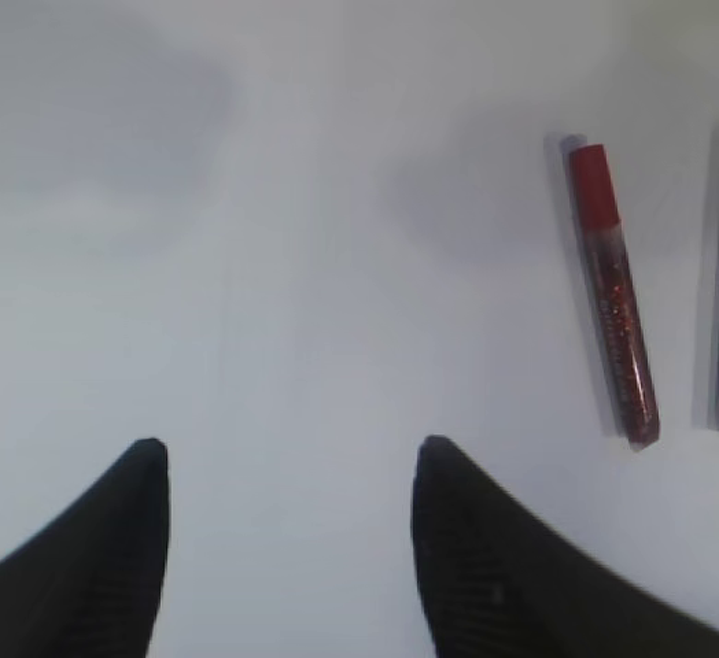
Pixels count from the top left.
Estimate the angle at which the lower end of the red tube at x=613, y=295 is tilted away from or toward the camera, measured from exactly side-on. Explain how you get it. Ends: lower x=643, y=447; upper x=585, y=146
Axis, upper to lower (right, down, forward): (0.24, 0.95, 0.22)
Result: 15° away
